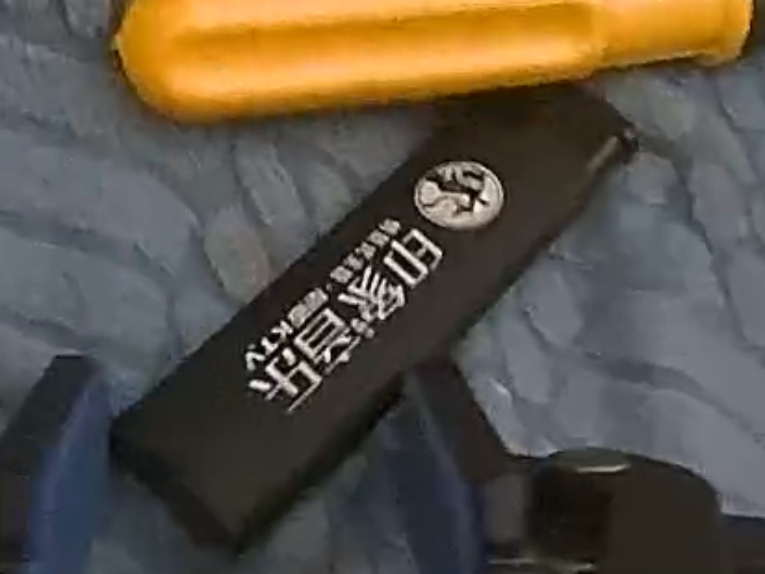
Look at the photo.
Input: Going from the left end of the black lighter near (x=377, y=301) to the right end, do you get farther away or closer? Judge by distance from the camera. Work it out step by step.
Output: Ends: right (x=590, y=84); left (x=159, y=511)
Axis, left to right (right, down, forward): x=0.63, y=-0.63, z=0.45
Result: Farther away.
